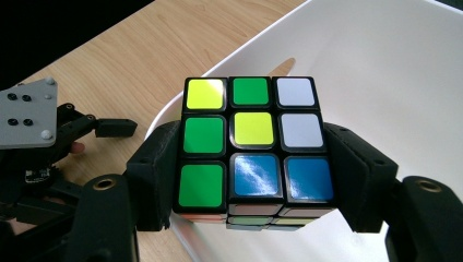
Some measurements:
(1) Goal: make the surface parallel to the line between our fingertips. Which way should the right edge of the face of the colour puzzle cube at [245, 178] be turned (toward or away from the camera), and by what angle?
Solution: turn it away from the camera by 1°
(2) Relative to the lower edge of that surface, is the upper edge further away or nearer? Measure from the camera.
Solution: further away
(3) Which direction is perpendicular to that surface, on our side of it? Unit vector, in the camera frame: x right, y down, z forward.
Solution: (-0.02, -0.45, -0.89)
